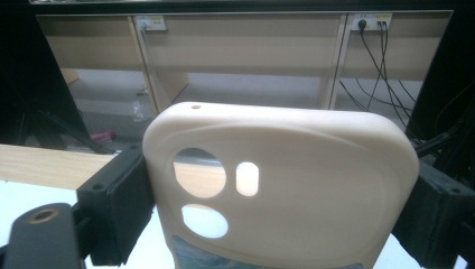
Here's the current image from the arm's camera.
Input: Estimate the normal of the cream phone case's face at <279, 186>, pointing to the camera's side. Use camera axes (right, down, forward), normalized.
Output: x=-0.17, y=0.37, z=-0.91
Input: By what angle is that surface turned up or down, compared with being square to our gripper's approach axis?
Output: down by 4 degrees
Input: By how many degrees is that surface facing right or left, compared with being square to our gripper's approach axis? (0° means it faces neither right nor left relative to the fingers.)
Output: left by 10 degrees
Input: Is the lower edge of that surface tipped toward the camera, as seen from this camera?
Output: no
